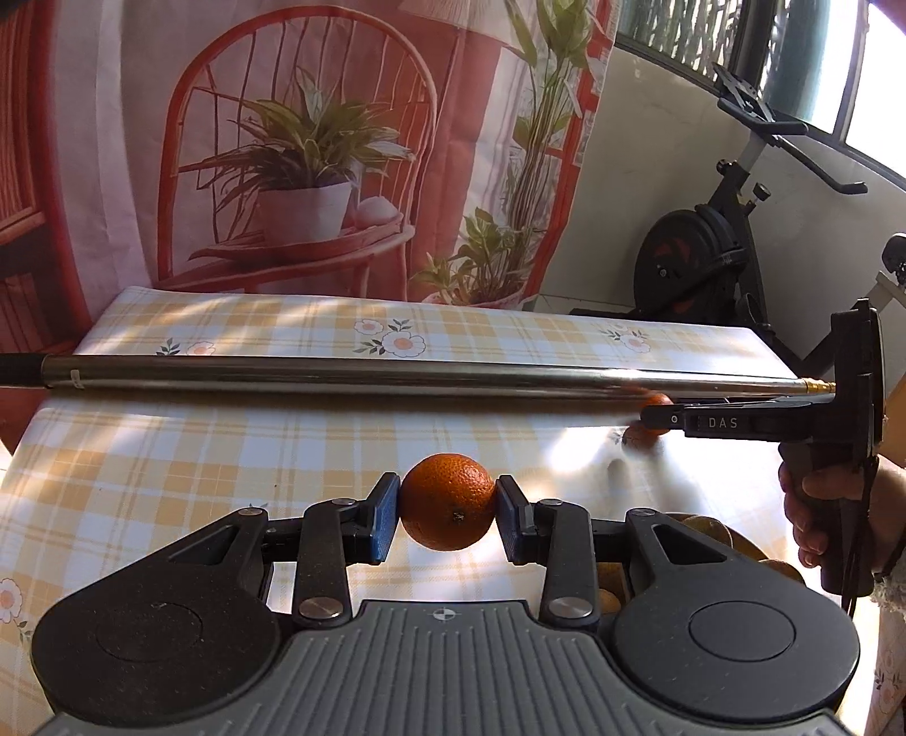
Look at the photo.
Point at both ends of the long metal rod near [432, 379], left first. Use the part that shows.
[32, 370] and [833, 390]
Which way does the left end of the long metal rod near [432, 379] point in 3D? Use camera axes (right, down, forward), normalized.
(-0.97, -0.03, -0.24)
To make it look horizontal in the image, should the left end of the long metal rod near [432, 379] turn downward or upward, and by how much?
Turn it 1° downward
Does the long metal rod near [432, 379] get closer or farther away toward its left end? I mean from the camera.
Closer
